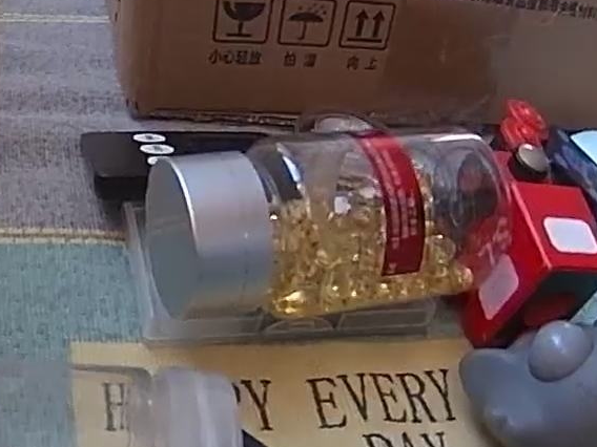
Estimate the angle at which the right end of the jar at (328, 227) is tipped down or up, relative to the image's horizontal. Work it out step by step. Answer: Ends: right (506, 204); left (146, 251)
Result: up by 7 deg
